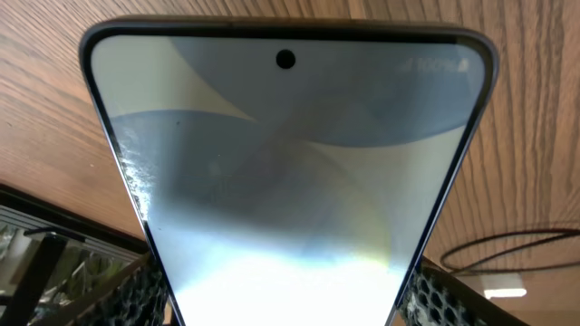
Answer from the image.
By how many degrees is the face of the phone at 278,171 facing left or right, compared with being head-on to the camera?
Left by 5°
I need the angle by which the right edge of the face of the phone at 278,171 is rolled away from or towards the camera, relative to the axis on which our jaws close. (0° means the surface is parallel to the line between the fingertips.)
Towards by 2°
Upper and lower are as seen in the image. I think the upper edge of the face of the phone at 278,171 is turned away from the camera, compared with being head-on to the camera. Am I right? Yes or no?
No
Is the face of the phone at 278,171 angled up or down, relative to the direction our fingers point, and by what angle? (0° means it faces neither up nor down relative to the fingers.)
Down by 5°
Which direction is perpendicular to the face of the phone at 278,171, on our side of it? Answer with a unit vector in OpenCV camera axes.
[-0.05, 0.51, -0.86]
